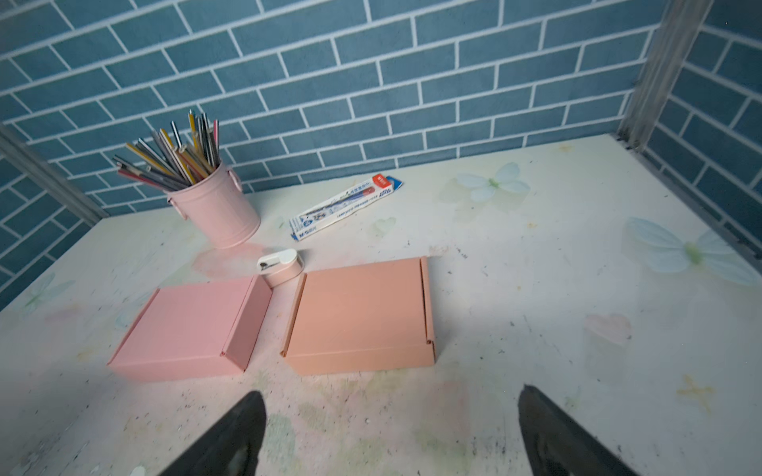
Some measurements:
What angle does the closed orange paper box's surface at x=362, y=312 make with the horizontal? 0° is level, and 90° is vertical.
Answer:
0°.
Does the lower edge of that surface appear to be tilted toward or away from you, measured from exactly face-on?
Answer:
Toward me.
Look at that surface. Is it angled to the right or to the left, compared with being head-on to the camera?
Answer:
To the left.
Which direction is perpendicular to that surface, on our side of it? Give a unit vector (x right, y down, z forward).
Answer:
[-0.21, -0.71, -0.67]
